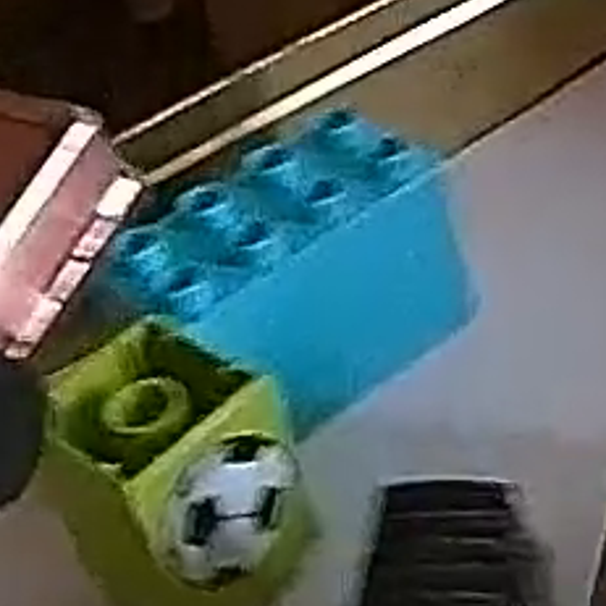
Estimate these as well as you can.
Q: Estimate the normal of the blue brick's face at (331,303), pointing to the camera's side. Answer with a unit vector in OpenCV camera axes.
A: [0.58, 0.38, -0.72]
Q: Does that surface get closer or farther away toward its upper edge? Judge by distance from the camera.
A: Closer
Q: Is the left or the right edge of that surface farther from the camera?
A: Right
